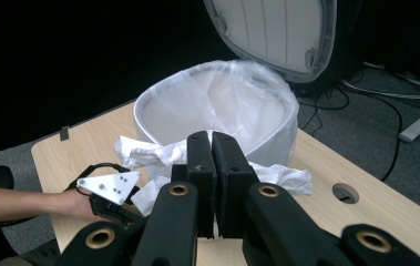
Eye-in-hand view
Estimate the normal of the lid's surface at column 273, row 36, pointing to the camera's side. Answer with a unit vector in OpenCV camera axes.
[-0.70, 0.69, -0.20]
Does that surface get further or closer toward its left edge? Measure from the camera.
further
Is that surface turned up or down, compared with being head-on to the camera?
down
